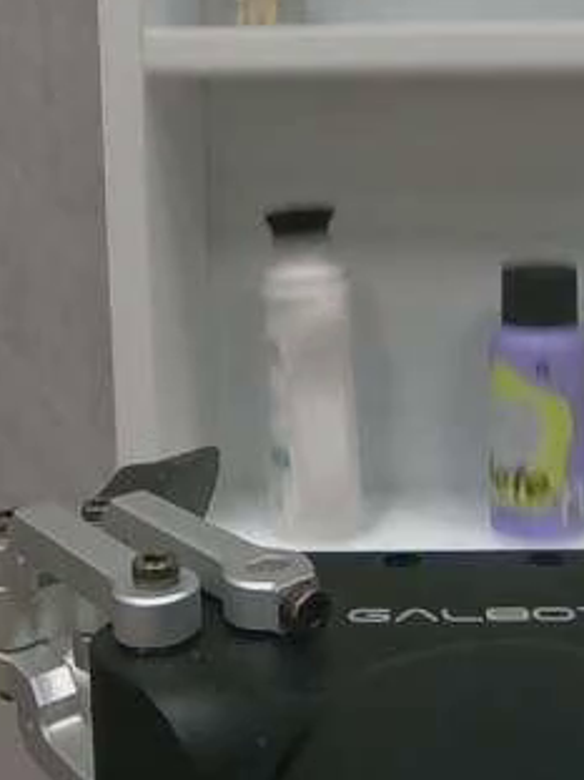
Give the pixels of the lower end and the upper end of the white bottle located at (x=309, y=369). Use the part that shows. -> (x=318, y=538) and (x=300, y=206)
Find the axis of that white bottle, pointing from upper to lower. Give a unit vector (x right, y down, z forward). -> x=0.06, y=0.97, z=0.22
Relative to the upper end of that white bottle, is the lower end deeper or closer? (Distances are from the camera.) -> Deeper
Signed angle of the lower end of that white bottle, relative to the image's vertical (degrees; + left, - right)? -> -3
